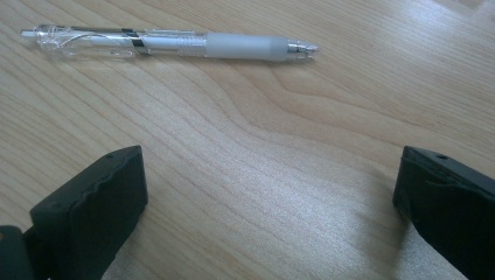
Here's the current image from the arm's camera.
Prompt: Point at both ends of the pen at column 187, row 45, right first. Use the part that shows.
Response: column 317, row 50 and column 22, row 38

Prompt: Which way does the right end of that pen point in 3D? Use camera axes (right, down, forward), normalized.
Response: [1.00, 0.06, -0.05]

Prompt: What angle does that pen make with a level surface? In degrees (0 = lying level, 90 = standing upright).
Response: 1°

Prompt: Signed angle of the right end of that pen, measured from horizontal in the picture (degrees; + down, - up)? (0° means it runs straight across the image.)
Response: 2

